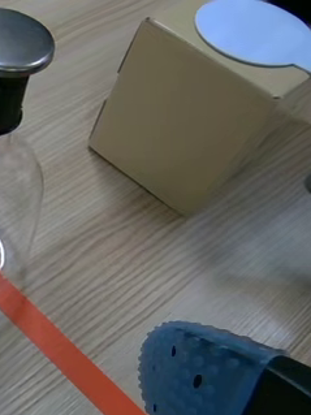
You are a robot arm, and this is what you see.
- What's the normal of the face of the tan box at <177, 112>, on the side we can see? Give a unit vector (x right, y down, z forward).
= (-0.53, 0.42, -0.74)
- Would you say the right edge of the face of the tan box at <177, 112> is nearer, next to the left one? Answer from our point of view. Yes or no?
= yes
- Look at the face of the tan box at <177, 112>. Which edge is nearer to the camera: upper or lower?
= upper
